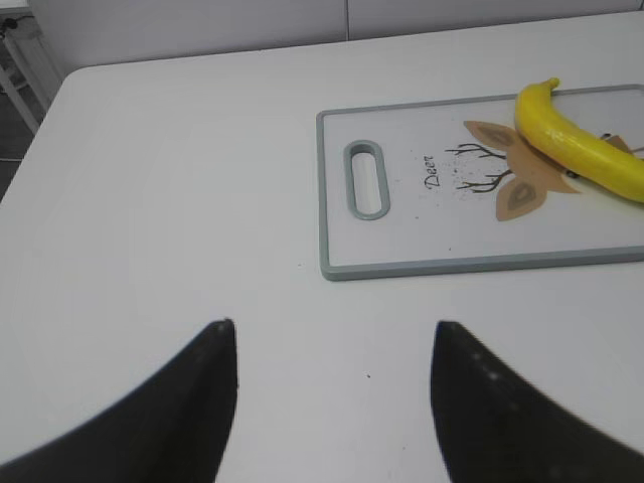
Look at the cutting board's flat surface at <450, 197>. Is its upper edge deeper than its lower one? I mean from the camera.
Yes.

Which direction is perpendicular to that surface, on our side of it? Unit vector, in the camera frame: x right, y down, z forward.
x=-0.08, y=-0.62, z=-0.78

